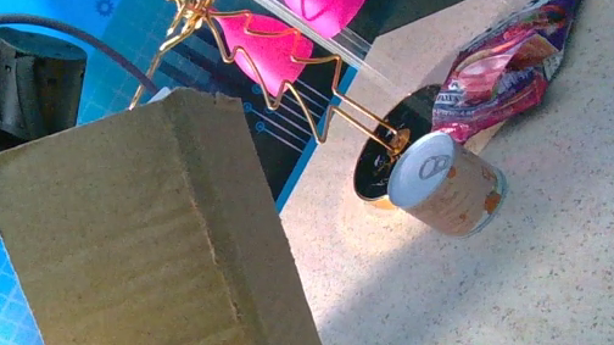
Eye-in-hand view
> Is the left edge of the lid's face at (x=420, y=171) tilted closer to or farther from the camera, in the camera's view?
farther from the camera
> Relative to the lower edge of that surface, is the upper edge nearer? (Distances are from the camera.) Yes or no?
no
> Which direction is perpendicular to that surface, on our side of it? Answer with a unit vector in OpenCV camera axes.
x=-0.81, y=-0.46, z=-0.37
